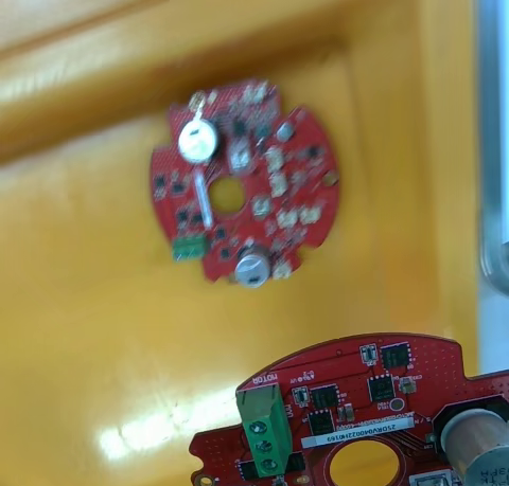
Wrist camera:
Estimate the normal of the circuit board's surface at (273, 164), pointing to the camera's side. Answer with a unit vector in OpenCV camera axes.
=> [-0.02, 0.27, -0.96]
